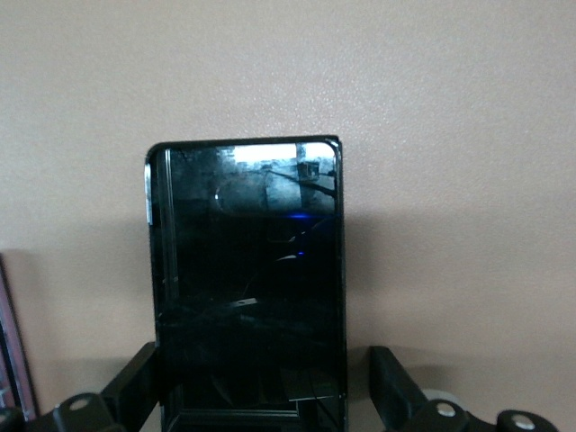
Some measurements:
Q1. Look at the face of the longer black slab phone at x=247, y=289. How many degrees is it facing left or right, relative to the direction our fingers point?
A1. 2° left

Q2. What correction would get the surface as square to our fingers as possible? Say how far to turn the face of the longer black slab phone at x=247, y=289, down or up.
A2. turn it 1° down

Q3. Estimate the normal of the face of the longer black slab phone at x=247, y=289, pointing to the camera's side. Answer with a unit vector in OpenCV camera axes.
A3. [-0.04, 0.06, -1.00]

